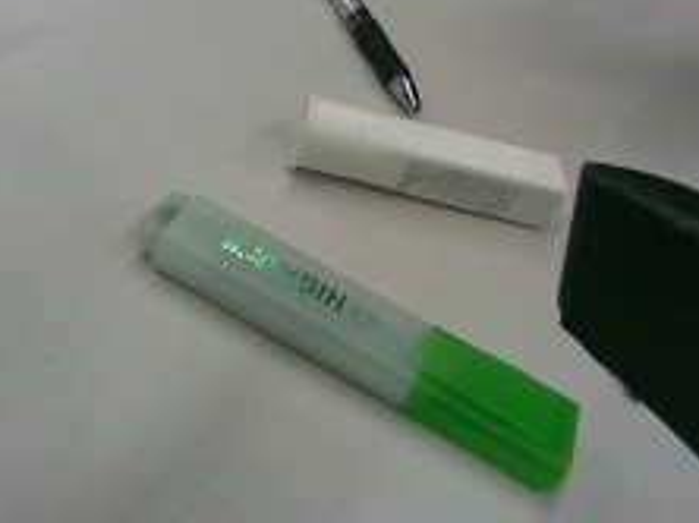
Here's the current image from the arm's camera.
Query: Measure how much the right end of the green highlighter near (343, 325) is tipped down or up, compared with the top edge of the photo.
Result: down by 29 degrees
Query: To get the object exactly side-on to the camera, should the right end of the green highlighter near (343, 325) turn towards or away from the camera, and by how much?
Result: 0 degrees
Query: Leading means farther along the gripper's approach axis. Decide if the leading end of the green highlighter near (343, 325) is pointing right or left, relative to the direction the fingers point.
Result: left
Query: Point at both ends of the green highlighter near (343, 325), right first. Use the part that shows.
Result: (575, 456) and (150, 215)
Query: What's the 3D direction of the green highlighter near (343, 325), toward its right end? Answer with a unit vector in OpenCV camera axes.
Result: x=0.88, y=0.47, z=-0.03
